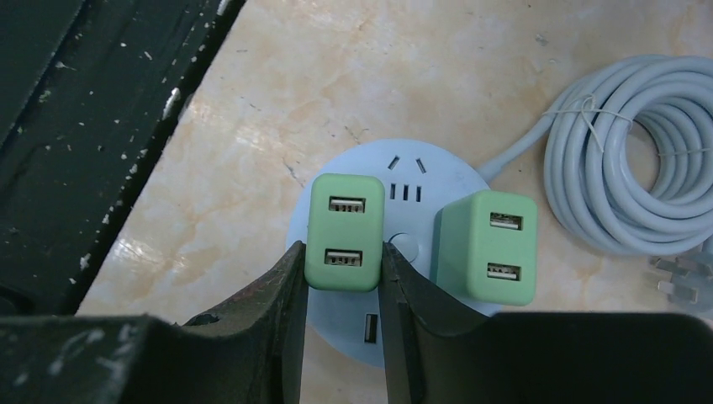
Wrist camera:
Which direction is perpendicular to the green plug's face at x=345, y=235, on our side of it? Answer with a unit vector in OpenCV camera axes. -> (0.06, -0.17, -0.98)
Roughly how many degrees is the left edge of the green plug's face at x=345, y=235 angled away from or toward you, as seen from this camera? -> 2 deg toward.
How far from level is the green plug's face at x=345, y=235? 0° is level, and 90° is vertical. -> 7 deg.
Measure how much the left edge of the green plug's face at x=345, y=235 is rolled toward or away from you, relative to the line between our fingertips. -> 3 deg toward.
